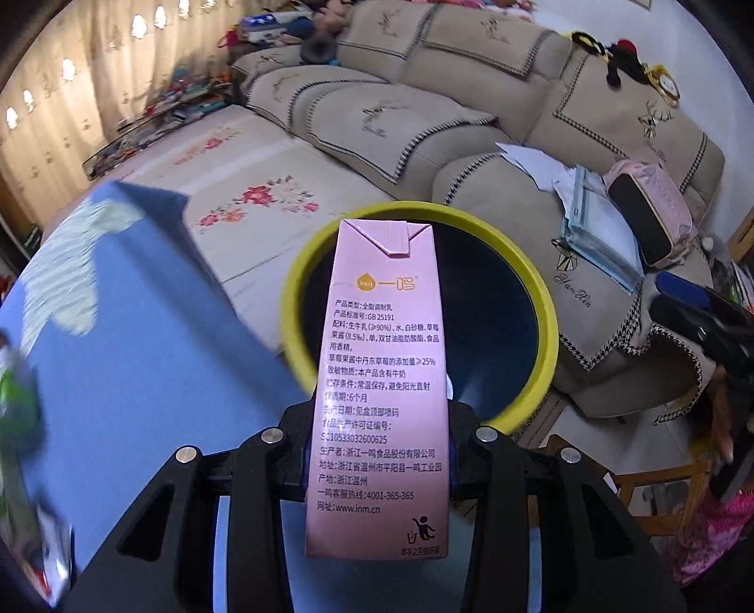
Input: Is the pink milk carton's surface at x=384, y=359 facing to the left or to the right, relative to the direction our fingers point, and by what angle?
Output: 2 deg right
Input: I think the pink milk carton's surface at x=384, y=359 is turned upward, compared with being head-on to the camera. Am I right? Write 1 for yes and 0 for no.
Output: 1
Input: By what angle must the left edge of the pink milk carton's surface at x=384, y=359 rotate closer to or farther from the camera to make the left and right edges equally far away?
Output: turn it 4 deg farther from the camera
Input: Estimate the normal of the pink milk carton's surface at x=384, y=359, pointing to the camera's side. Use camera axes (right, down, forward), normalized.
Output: [0.05, -0.45, -0.89]
